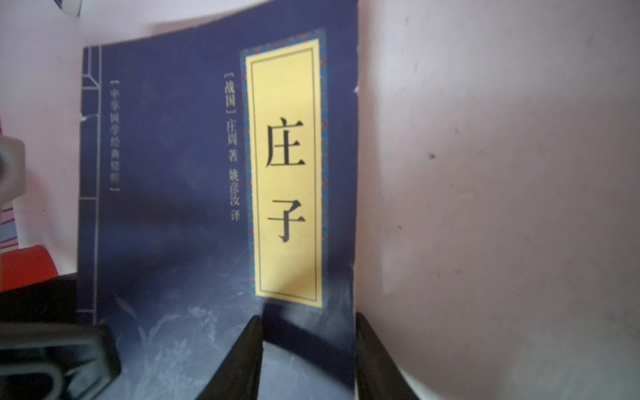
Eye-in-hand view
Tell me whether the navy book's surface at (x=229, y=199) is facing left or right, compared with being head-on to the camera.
left
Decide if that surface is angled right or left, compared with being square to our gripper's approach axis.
left
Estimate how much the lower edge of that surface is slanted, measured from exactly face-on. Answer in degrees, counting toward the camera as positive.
-6
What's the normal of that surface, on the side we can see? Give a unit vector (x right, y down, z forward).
(-0.24, 0.09, -0.97)
